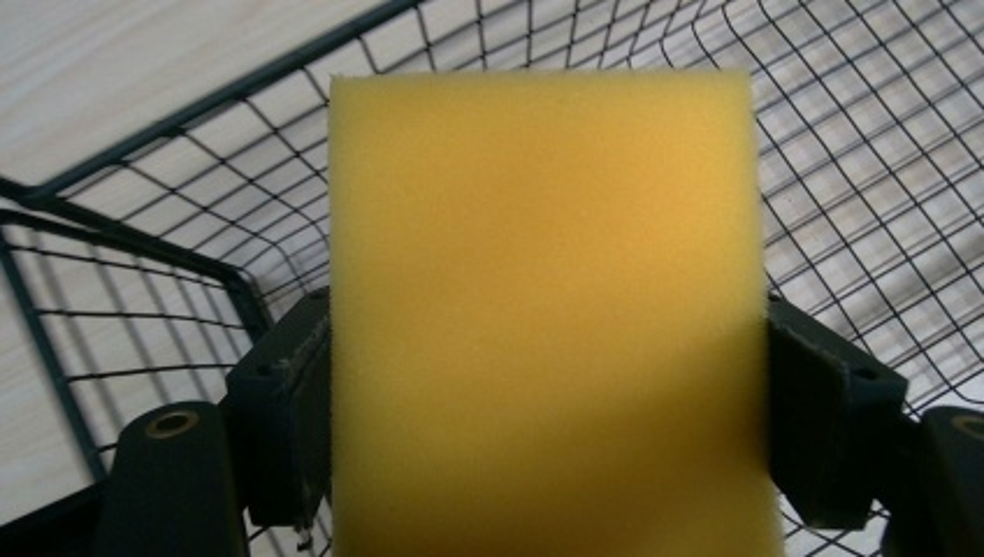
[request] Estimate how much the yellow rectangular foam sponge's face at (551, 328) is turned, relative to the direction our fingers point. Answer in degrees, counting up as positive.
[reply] 19
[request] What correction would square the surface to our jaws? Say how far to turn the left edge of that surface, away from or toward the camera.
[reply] turn it away from the camera by 2°
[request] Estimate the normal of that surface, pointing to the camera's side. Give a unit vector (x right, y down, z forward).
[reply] (0.03, -0.02, -1.00)
